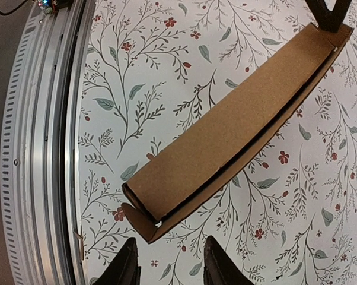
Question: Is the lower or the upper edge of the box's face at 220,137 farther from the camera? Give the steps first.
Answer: Normal (right, down, forward): (-0.13, -0.23, -0.96)
Result: The upper edge.

